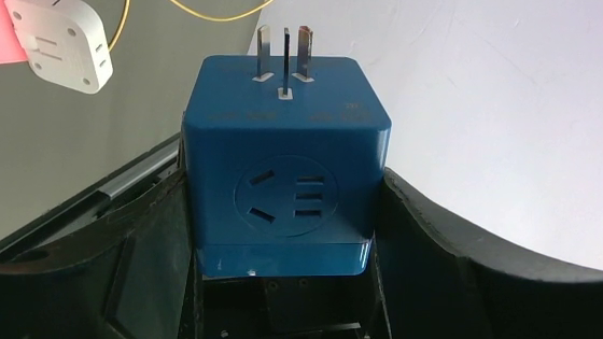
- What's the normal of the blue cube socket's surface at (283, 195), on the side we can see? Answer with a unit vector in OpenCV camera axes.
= [0.07, 0.56, -0.82]
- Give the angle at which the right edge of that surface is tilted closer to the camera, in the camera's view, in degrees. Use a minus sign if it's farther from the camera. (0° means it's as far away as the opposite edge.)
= -3
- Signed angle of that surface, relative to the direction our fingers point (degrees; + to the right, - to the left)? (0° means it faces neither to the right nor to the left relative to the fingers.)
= 3
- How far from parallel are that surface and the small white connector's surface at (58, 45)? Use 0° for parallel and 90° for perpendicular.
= 26°
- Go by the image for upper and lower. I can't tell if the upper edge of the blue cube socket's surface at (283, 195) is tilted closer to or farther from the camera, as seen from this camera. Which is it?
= closer to the camera
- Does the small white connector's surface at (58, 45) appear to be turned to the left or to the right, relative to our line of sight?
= to the left
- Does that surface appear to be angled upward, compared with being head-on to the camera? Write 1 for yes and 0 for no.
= 0
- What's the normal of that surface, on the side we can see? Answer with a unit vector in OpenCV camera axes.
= [-0.26, 0.76, -0.59]
